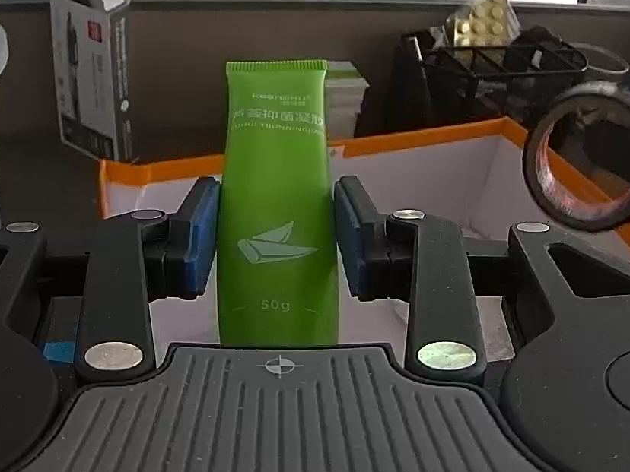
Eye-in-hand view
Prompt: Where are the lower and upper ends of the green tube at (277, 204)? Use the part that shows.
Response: (278, 347) and (275, 61)

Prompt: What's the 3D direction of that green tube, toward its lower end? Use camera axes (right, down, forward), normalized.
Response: x=0.03, y=0.99, z=-0.14

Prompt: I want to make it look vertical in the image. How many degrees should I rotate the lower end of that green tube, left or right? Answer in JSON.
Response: {"turn": "left", "degrees": 1}

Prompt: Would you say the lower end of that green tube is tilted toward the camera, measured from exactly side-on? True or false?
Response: True

